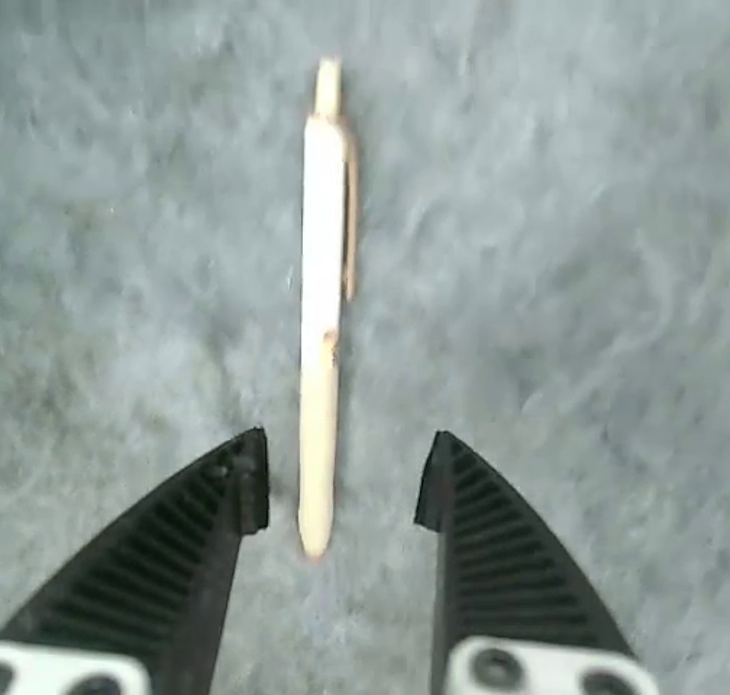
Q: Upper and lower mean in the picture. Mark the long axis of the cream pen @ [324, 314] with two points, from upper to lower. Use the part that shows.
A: [335, 58] and [313, 558]
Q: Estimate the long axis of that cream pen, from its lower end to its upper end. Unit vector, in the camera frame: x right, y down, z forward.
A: (0.06, -0.94, -0.34)
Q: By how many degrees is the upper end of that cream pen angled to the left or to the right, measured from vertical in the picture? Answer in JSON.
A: {"direction": "right", "degrees": 3}
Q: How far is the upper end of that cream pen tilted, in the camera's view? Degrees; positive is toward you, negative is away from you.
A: 20
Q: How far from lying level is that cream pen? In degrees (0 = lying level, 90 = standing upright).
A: 0°
